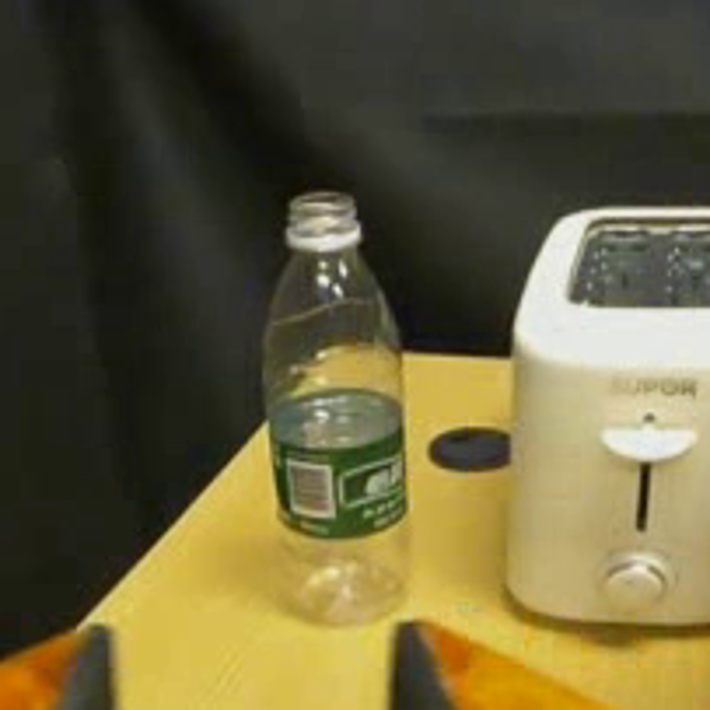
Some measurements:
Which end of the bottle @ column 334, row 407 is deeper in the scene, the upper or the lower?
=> lower
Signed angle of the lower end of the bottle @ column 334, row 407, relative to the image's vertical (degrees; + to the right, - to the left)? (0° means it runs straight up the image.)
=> 3
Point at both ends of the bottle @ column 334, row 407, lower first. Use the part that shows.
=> column 346, row 621 and column 321, row 193
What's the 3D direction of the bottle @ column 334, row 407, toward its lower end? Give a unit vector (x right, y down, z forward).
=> x=0.05, y=0.95, z=0.32
